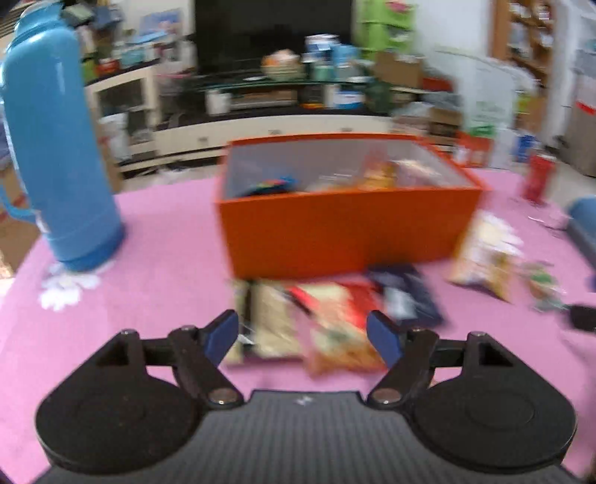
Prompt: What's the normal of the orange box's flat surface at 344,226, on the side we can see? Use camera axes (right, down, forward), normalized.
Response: (0.15, 0.64, -0.76)

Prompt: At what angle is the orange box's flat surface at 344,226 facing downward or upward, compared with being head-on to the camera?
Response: 38° downward

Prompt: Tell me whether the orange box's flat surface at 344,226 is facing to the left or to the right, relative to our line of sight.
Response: To the right

